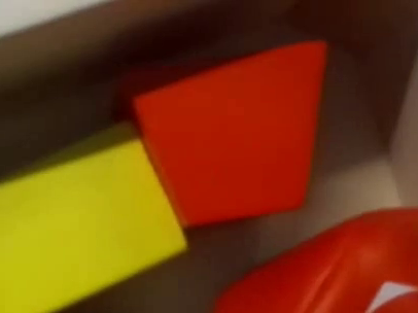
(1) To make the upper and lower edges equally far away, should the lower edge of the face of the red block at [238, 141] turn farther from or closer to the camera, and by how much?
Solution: 0°
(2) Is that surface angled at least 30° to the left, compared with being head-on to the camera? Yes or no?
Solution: no
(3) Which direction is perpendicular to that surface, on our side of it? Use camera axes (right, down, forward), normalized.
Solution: x=0.23, y=0.01, z=-0.97
